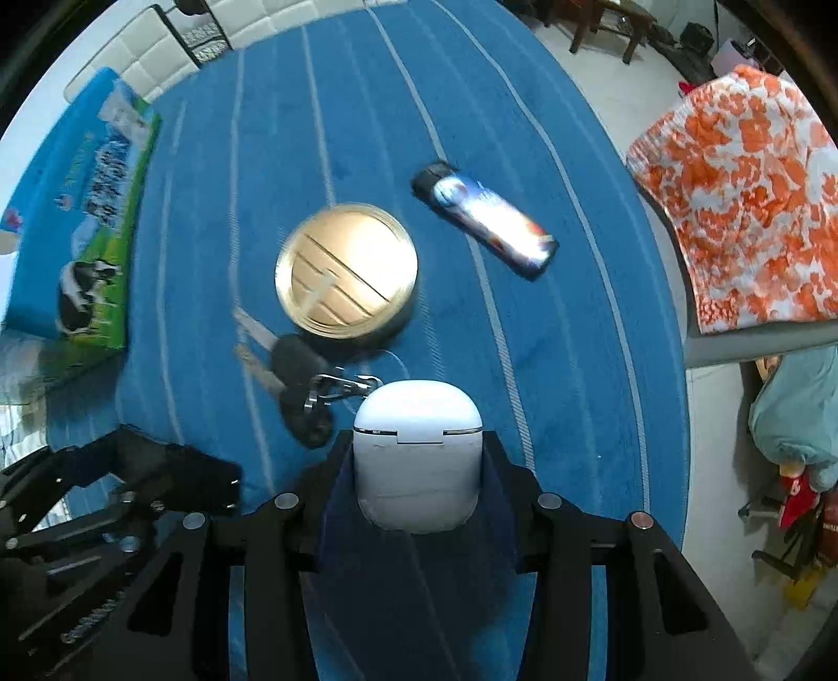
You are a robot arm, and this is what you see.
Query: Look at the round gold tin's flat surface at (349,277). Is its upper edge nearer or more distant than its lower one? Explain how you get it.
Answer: Normal (right, down, forward): (-0.06, -0.10, -0.99)
Result: More distant.
